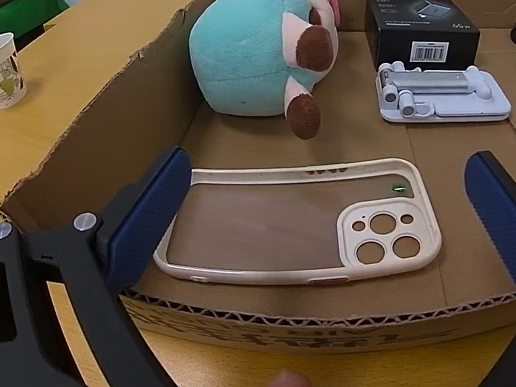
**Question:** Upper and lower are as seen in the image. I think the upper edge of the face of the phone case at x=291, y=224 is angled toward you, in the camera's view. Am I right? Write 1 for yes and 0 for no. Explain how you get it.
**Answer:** Normal (right, down, forward): [-0.16, -0.62, -0.77]
Result: 0

